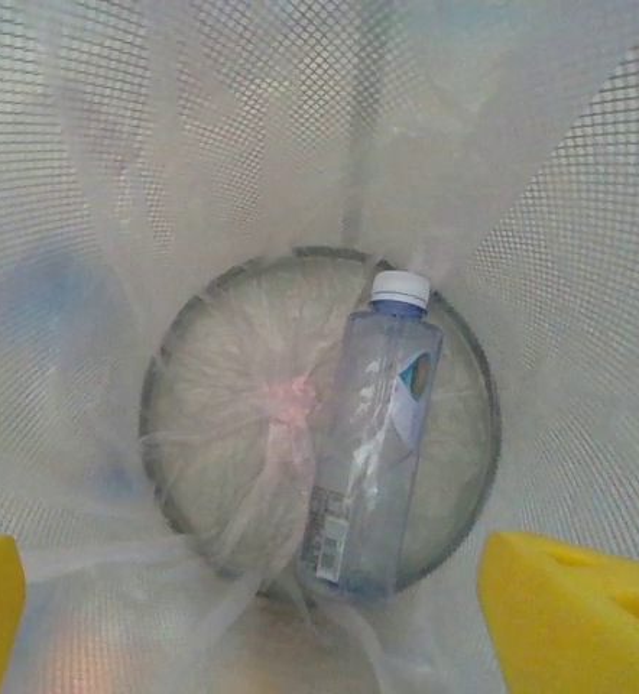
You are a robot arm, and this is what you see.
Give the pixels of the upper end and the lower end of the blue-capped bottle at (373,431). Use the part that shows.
(400,271) and (344,599)
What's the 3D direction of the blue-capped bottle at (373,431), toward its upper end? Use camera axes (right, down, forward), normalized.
x=0.19, y=-0.95, z=0.24
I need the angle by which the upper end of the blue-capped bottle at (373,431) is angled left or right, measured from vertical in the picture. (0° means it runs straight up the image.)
10° right.
